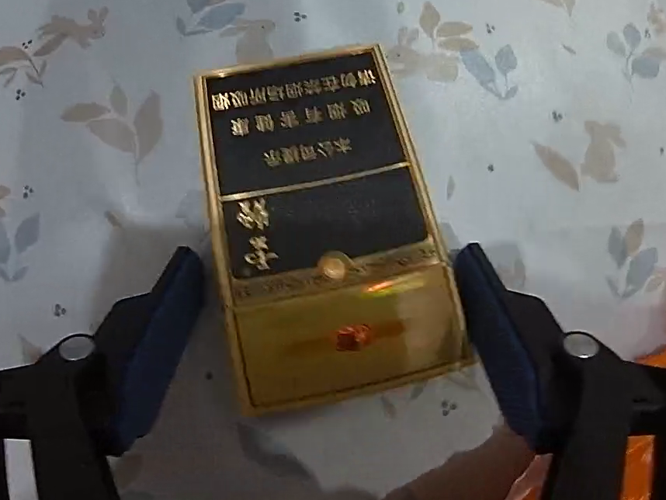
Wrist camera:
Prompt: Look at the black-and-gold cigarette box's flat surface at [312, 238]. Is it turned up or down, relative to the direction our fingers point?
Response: Up.

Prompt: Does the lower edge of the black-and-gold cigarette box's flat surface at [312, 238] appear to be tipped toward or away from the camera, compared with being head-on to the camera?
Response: Toward.

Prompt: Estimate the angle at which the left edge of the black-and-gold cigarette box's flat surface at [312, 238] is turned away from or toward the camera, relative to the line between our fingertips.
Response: 0 deg.

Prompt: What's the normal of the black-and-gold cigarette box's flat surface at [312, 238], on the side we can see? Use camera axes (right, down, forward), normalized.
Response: (0.02, -0.25, -0.97)

